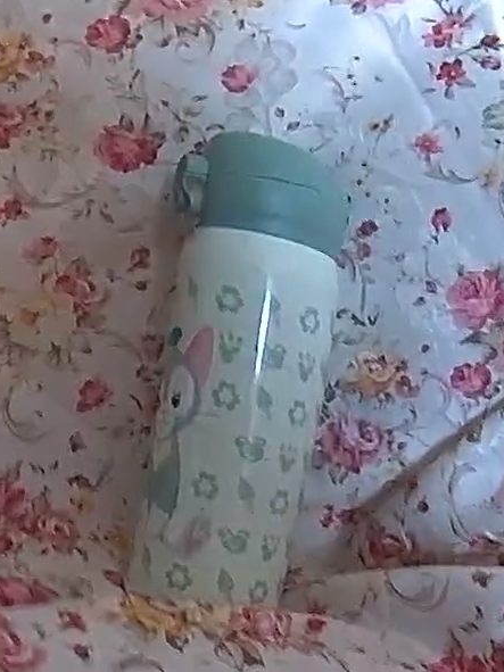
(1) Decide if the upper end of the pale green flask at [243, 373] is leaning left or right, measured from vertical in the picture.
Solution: right
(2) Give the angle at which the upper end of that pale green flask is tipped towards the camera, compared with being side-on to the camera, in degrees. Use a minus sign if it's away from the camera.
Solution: -3
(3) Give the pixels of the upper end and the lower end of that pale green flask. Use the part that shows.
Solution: [274, 136] and [193, 611]
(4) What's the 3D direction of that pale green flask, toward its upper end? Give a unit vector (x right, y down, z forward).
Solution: [0.20, -0.98, 0.09]
